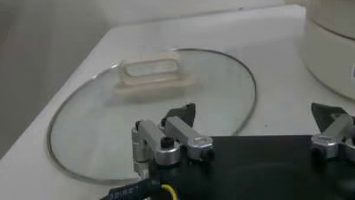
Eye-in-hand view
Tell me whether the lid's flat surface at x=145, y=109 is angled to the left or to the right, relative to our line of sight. to the left
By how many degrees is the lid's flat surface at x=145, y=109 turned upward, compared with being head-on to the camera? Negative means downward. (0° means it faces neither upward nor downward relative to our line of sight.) 54
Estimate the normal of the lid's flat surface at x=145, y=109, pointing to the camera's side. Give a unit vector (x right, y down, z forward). (-0.20, -0.79, -0.58)
